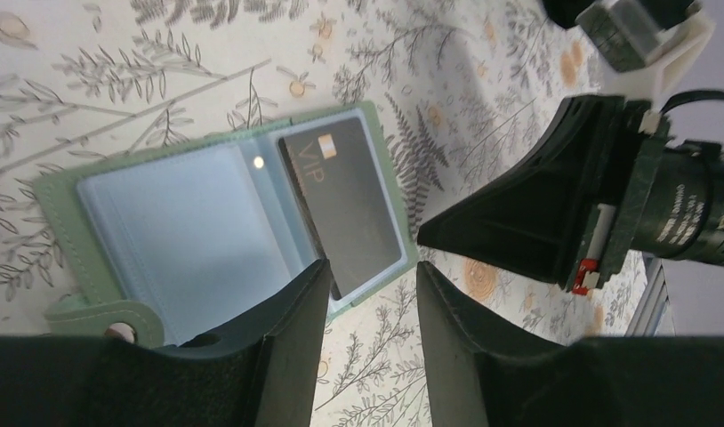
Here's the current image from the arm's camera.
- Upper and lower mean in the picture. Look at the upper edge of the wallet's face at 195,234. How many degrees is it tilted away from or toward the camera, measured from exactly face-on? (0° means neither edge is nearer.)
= 4° away
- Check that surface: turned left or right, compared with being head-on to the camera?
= right
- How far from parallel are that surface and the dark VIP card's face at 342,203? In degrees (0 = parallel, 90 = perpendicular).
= 8°
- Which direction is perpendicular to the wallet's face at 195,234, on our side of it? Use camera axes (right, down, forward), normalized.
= [0.55, -0.12, -0.83]
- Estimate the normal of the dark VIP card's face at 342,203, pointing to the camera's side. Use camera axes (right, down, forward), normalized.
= [0.65, -0.06, -0.76]
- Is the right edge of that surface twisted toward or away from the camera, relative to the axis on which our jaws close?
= away
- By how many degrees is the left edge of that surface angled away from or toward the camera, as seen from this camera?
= 38° toward
